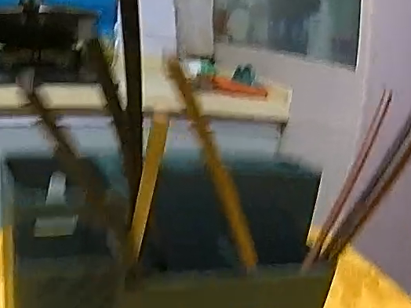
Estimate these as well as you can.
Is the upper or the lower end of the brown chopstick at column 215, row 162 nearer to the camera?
Upper.
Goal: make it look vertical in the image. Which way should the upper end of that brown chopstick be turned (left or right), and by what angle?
Turn it right by 21°.
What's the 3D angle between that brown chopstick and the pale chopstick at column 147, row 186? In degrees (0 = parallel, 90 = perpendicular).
32°.
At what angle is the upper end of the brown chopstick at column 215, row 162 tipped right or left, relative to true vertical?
Left by 24°.
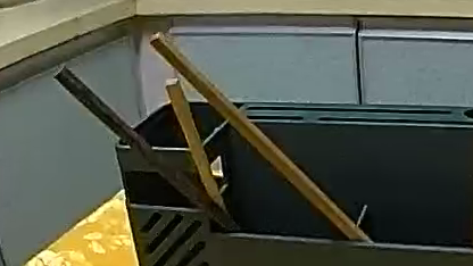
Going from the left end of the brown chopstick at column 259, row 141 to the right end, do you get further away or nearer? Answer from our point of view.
Further away.
